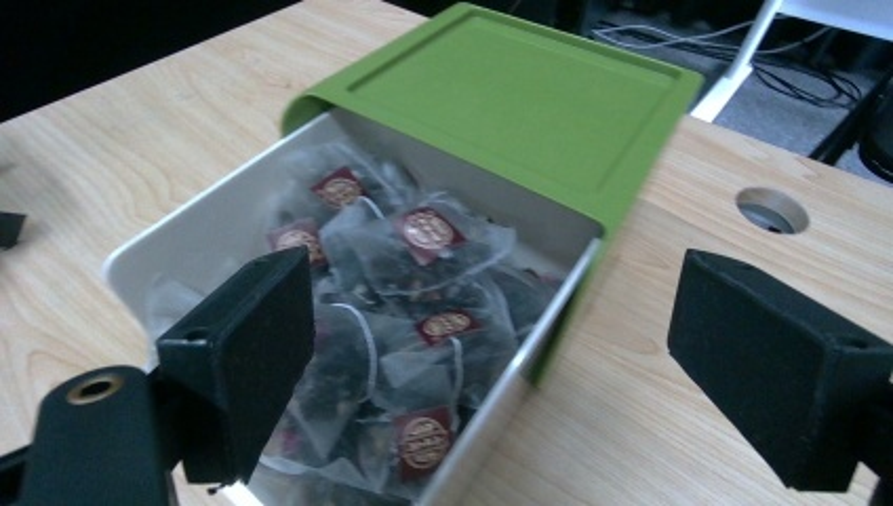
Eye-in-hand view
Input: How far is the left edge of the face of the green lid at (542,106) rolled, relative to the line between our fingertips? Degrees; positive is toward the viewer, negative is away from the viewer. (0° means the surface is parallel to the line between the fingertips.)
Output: 1
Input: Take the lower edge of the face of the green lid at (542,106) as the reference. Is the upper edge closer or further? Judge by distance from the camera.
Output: further
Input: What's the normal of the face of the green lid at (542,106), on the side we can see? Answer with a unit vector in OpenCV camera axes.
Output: x=0.02, y=-0.66, z=-0.75
